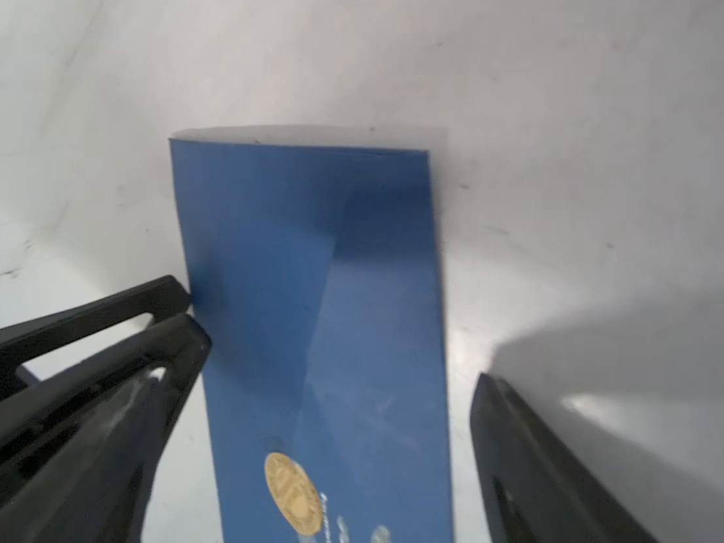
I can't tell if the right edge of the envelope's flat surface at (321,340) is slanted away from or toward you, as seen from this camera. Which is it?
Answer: toward
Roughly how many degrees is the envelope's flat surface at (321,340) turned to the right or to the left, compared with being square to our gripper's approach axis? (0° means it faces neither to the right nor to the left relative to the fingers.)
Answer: 41 deg left
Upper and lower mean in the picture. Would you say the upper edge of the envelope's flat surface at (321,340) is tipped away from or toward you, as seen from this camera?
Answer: toward
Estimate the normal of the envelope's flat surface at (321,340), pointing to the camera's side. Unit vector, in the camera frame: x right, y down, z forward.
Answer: (-0.58, 0.36, -0.73)
